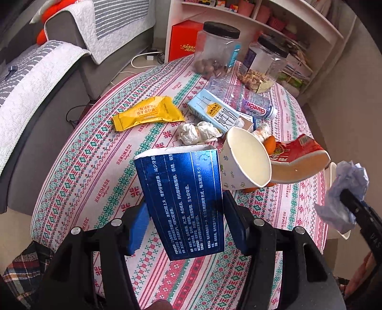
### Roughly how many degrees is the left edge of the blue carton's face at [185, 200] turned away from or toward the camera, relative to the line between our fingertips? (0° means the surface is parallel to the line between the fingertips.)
toward by 5°

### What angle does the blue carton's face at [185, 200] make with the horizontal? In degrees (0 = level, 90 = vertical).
37°

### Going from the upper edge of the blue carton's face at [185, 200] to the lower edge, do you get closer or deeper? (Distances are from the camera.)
deeper

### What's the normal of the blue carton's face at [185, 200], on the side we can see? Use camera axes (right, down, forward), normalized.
[0.12, 0.16, -0.98]

